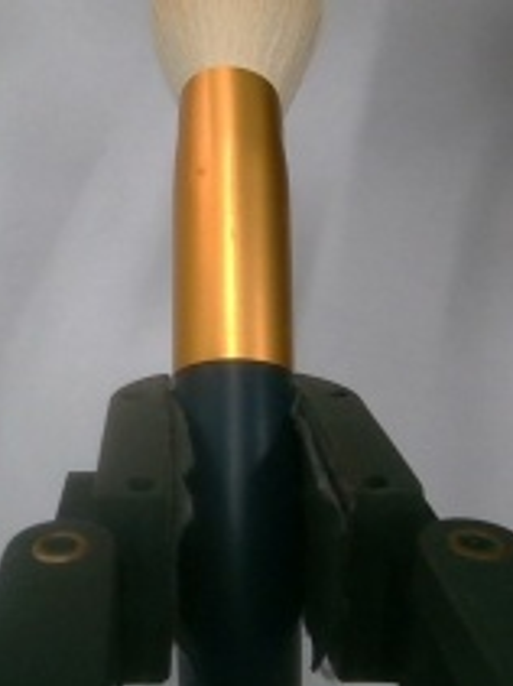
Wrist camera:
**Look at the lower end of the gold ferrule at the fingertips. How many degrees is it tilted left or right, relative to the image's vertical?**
1 degree left

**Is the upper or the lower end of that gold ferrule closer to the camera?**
lower

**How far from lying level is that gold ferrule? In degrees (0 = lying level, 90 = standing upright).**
14 degrees

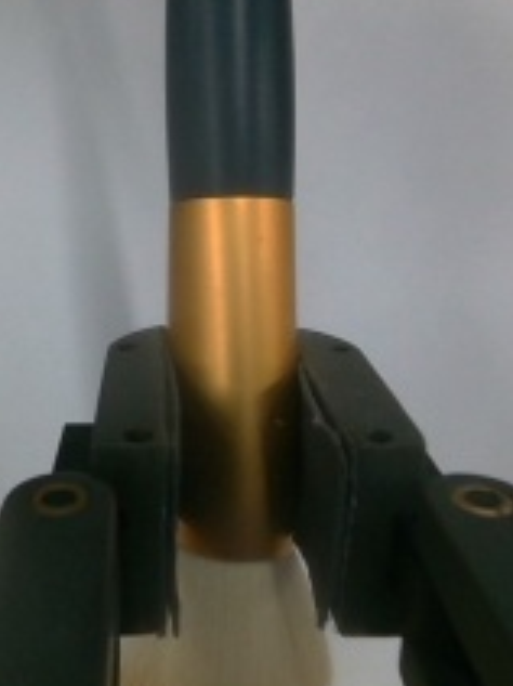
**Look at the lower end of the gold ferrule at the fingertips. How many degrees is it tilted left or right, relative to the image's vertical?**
1 degree right

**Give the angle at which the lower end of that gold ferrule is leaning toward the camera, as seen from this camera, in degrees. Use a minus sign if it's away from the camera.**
-11

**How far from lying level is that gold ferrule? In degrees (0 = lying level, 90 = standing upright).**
32 degrees

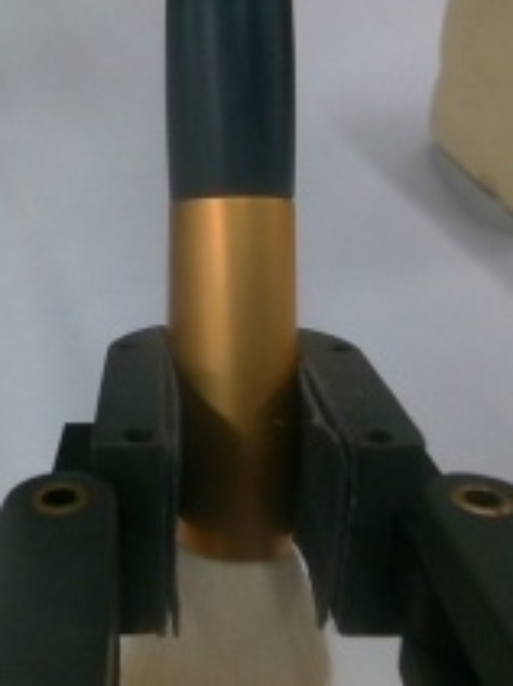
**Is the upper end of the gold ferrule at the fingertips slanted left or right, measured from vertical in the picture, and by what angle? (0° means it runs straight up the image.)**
1 degree left

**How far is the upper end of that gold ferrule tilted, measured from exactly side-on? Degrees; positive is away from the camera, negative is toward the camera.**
-18

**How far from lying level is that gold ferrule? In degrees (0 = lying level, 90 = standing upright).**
52 degrees

